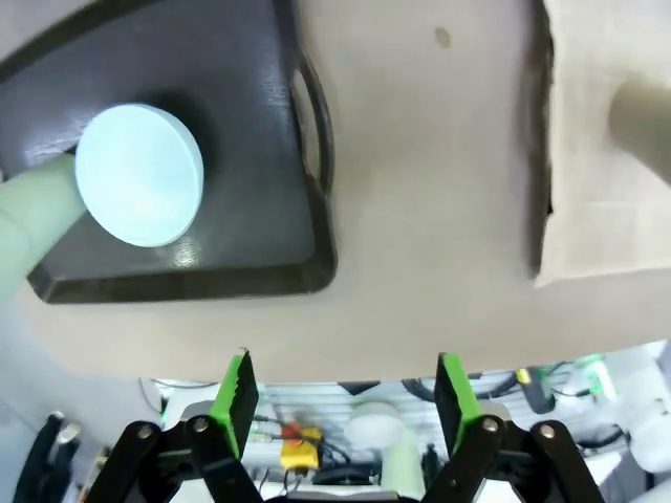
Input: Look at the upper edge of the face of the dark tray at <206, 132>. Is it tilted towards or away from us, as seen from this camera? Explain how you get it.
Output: Normal (right, down, forward): [-0.07, 0.51, -0.86]
Result: Towards
